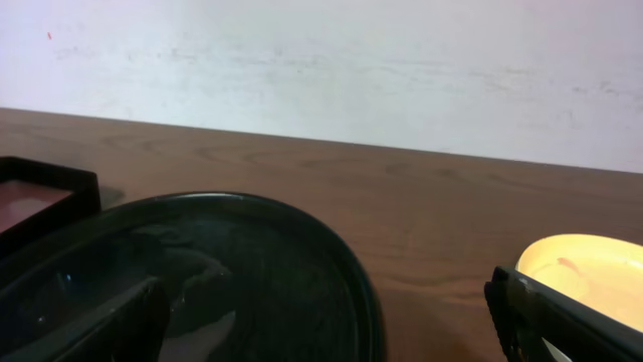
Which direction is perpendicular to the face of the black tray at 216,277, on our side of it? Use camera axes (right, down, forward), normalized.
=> (0.02, -0.86, -0.51)
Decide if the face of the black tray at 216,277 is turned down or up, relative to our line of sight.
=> up
